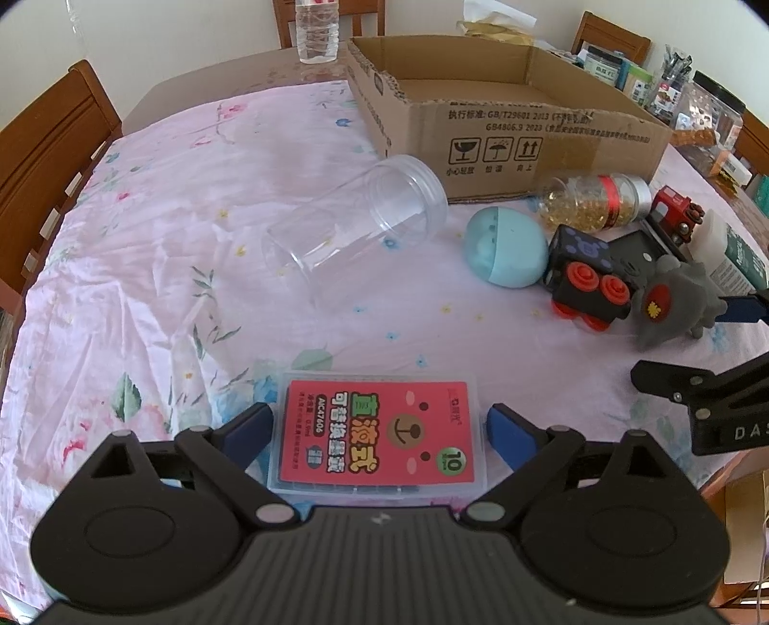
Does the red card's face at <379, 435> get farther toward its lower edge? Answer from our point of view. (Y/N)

N

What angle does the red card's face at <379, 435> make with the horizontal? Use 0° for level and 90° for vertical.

3°

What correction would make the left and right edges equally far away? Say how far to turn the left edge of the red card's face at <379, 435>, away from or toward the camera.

Turn it 1° away from the camera

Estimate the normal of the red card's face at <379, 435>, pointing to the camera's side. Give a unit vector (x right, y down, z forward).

(0.03, -0.53, -0.85)

